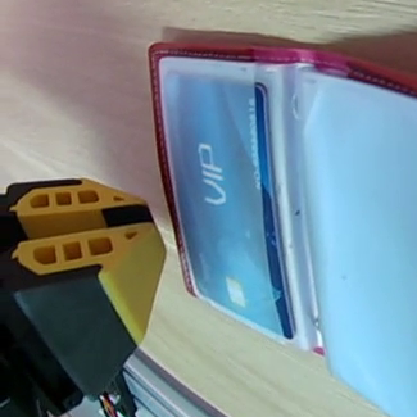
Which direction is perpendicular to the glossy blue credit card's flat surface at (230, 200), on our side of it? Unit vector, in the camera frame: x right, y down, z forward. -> [-0.77, 0.35, -0.53]
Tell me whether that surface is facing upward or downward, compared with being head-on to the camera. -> down
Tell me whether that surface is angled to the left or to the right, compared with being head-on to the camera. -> left
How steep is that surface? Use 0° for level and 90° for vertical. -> 1°
